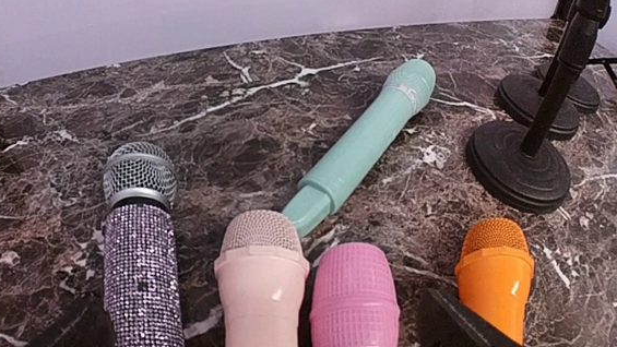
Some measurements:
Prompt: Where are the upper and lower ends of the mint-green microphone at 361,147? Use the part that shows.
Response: 427,62 and 291,227

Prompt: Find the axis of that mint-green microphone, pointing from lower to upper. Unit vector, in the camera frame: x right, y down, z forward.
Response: x=0.56, y=-0.59, z=0.57

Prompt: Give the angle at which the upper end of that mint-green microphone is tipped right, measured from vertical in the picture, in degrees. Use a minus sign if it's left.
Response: 40

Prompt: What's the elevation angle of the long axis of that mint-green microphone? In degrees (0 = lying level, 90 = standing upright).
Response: 4°

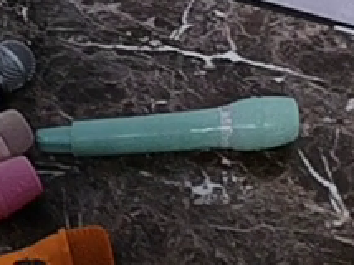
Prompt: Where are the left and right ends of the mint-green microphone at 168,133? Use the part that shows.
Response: 37,142 and 299,118

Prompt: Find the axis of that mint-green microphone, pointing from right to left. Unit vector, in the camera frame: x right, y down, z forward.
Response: x=-1.00, y=0.07, z=0.03

